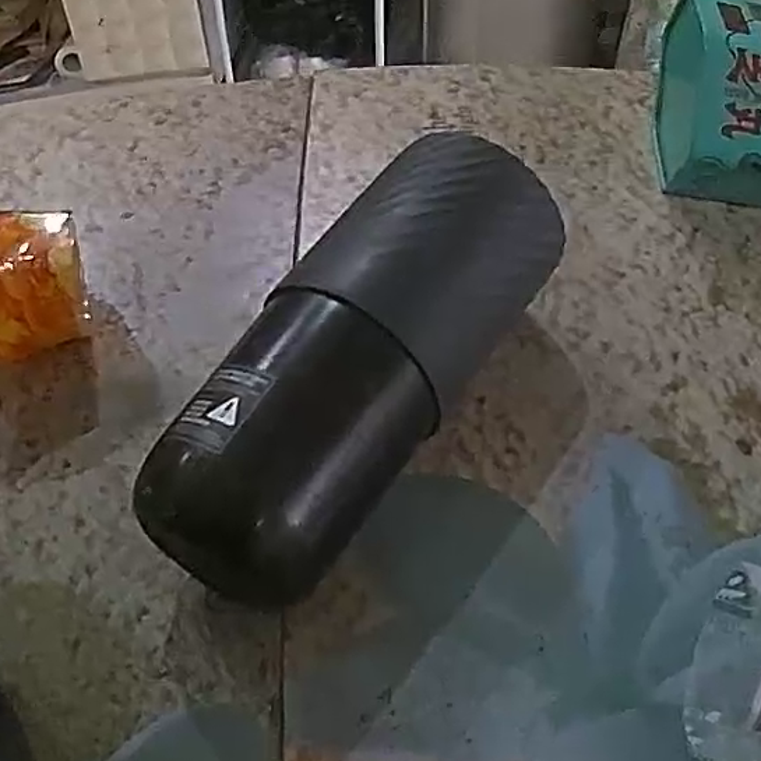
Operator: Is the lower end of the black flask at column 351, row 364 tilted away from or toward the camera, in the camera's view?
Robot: Toward.
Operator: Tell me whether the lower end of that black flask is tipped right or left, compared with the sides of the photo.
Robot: Left.
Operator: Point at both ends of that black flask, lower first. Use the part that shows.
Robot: column 201, row 582 and column 513, row 155
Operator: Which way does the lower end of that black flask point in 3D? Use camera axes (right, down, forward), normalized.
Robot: [-0.52, 0.74, -0.43]
